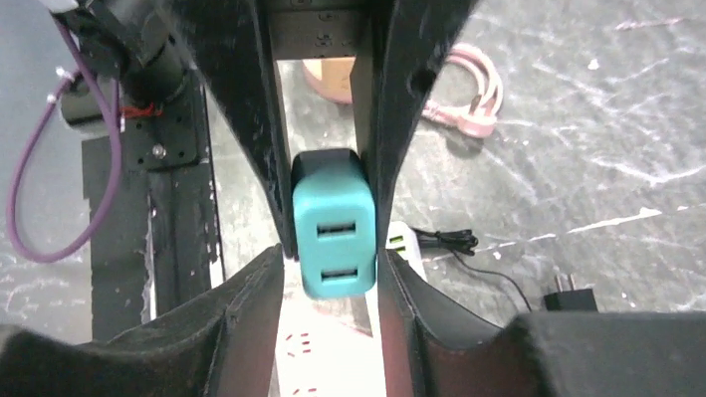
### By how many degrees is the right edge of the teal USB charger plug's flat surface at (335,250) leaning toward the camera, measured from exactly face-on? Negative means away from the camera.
-5

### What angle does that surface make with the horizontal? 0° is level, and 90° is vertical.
46 degrees

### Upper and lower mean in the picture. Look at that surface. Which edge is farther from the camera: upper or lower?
the lower edge

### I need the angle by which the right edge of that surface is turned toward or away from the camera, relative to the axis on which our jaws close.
6 degrees away from the camera

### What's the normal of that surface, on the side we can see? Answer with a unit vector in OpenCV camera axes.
(0.11, 0.43, -0.90)

